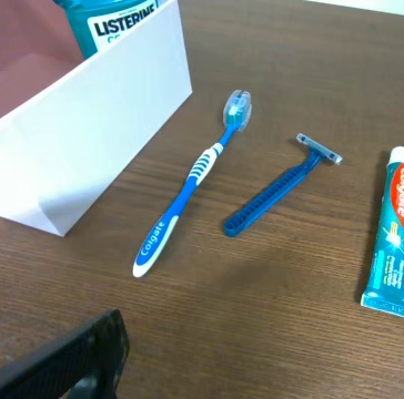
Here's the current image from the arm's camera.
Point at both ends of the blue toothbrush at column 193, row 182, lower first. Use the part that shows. column 132, row 275 and column 252, row 95
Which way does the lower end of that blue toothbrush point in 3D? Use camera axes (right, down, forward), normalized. [-0.43, 0.72, -0.55]
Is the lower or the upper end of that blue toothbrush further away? The upper end.
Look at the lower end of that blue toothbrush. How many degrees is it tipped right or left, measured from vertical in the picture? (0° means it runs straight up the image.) Left by 34°.
